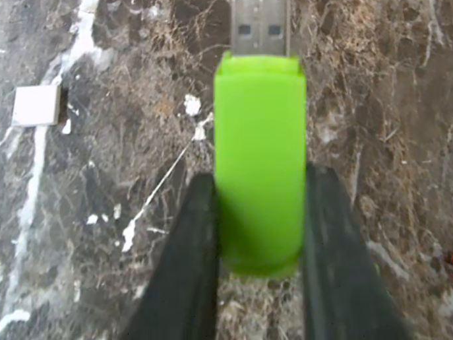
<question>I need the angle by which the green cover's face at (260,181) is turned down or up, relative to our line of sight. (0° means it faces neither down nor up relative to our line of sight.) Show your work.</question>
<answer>Normal (right, down, forward): [-0.11, 0.52, -0.85]
Result: 33 degrees down</answer>
